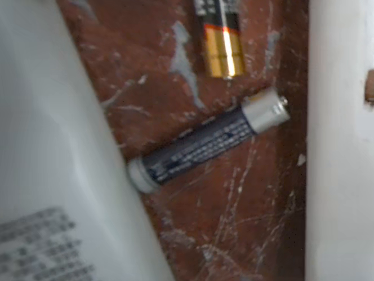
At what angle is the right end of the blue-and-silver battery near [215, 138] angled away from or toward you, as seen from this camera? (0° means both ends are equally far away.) 16 deg toward me
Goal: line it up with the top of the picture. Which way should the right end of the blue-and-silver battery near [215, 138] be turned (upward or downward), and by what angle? turn it 28 deg downward
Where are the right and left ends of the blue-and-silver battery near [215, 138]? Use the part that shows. [285, 100] and [133, 182]
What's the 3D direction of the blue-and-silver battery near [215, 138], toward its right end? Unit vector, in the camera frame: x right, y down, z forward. [0.83, -0.46, -0.32]
